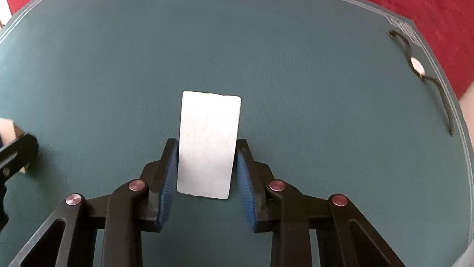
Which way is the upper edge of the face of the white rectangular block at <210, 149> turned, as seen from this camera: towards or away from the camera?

Towards.

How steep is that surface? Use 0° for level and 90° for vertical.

40°.

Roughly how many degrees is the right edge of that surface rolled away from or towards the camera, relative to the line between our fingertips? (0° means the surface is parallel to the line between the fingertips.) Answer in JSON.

{"direction": "towards", "degrees": 5}

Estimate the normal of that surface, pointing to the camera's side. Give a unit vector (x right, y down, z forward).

(0.05, 0.24, -0.97)

